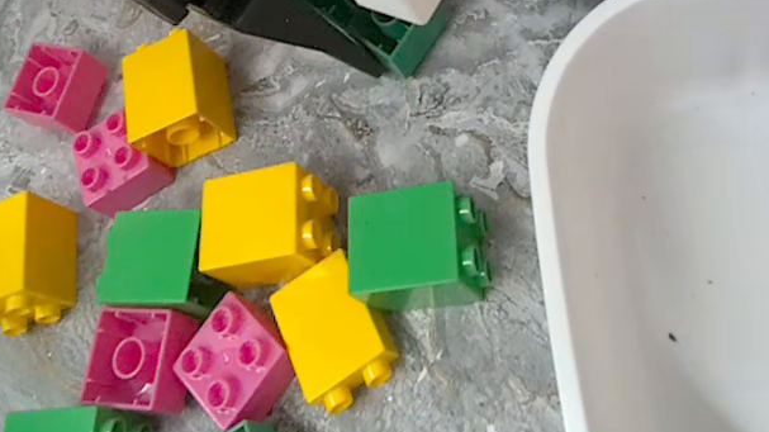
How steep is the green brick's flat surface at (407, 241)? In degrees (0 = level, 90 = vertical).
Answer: 1 degree
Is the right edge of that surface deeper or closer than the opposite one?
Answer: closer
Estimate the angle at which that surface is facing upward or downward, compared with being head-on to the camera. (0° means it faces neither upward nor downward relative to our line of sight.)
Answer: up by 15 degrees
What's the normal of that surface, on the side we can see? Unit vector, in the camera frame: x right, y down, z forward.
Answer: x=-0.39, y=-0.27, z=-0.88
